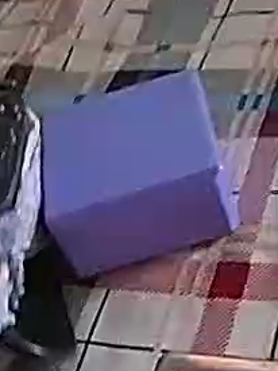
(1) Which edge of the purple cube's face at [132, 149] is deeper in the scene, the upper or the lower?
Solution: The upper edge
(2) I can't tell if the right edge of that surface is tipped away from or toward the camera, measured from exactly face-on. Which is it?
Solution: Toward the camera
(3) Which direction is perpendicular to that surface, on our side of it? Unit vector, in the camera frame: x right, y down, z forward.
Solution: [-0.27, -0.67, -0.69]
